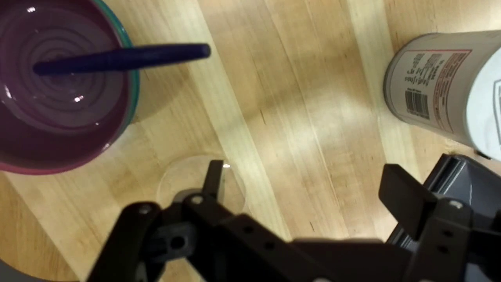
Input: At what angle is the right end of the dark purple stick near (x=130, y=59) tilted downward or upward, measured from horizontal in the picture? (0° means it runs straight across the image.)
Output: Up by 7°.
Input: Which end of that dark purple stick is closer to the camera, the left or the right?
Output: Right.
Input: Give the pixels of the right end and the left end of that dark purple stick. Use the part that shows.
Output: (x=210, y=49) and (x=33, y=71)
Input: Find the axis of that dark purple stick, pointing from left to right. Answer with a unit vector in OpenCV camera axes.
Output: x=0.87, y=0.06, z=-0.49
